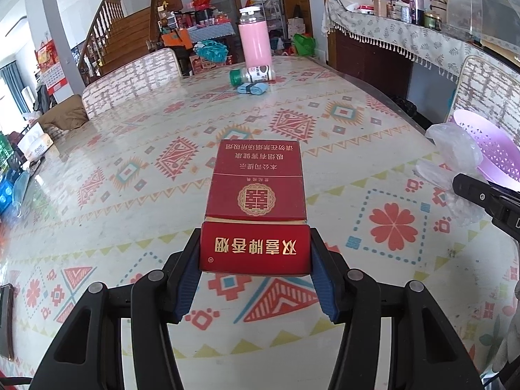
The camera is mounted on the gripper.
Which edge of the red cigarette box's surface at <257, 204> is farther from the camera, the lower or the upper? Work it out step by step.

Normal (right, down, forward): x=0.04, y=-0.53, z=-0.85
Result: Upper

